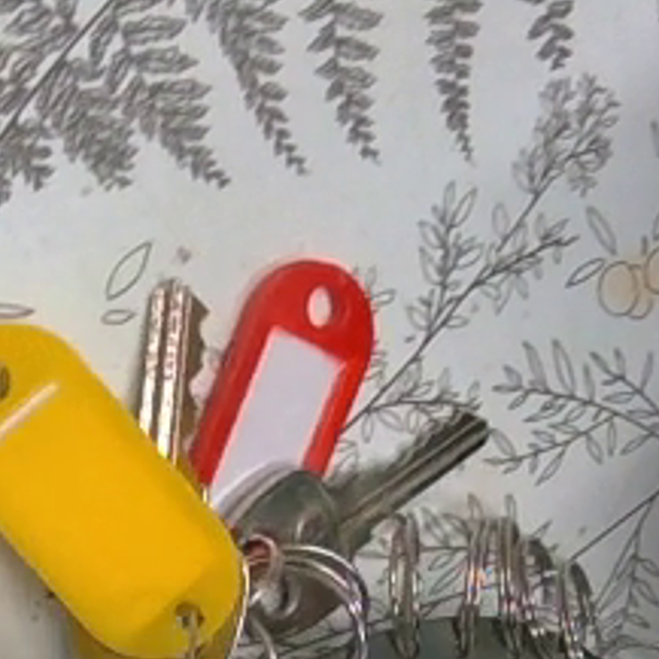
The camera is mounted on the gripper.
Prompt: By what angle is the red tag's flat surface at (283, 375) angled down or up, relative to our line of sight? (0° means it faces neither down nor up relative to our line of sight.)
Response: down by 5°

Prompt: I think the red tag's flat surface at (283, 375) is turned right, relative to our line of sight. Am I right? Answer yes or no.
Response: yes

